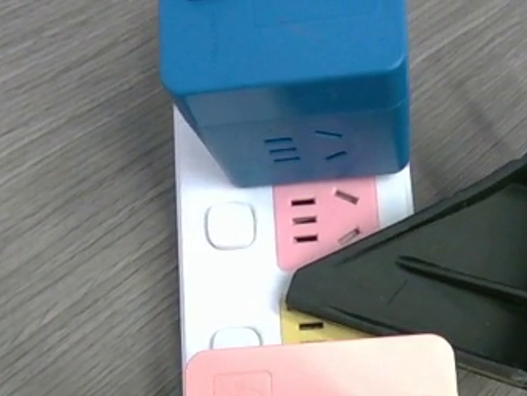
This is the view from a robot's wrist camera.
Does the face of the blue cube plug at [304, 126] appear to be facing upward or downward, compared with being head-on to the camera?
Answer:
Down
